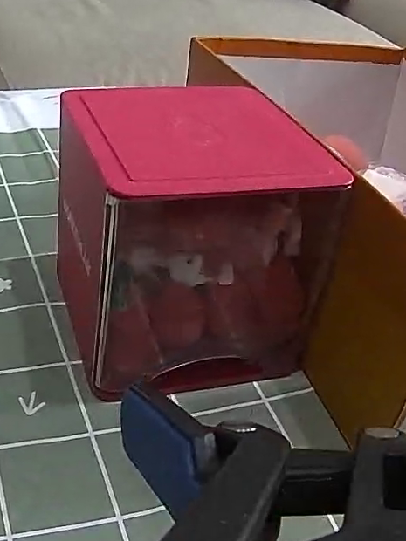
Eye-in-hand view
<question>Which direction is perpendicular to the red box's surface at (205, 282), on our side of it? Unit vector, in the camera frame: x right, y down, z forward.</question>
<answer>x=0.39, y=0.50, z=-0.77</answer>
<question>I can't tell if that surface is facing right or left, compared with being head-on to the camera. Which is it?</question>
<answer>right</answer>
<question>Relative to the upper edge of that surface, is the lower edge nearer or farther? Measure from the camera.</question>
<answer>farther</answer>
